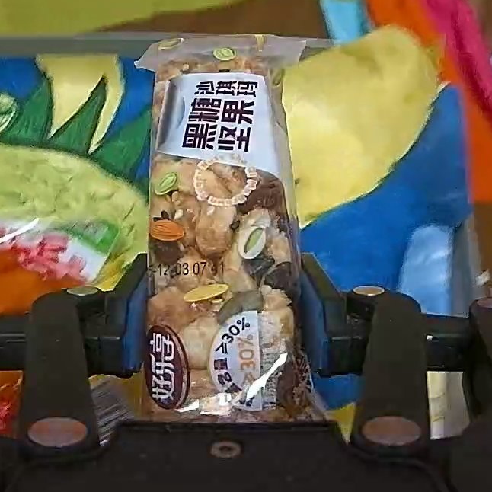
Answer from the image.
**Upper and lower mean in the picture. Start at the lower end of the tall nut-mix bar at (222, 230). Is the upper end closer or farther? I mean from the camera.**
farther

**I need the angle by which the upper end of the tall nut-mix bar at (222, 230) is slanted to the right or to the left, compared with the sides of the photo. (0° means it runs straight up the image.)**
1 degree to the left

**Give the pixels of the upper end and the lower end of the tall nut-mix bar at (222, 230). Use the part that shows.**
(217, 36) and (227, 422)

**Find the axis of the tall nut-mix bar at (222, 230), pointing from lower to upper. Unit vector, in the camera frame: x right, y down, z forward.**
[-0.05, -0.89, 0.45]

